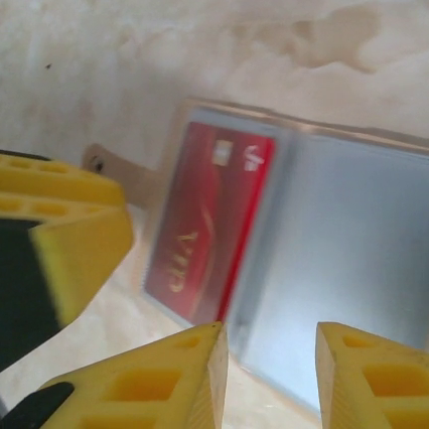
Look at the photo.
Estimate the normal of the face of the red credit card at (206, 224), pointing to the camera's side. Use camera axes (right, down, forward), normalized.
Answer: x=-0.71, y=-0.08, z=-0.70
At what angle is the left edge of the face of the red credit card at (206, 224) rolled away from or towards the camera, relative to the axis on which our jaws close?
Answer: 37 degrees away
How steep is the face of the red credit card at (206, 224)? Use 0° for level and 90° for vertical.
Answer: 3 degrees
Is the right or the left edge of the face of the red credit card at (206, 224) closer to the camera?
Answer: right
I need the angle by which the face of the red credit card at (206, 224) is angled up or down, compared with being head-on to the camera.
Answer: 5 degrees up
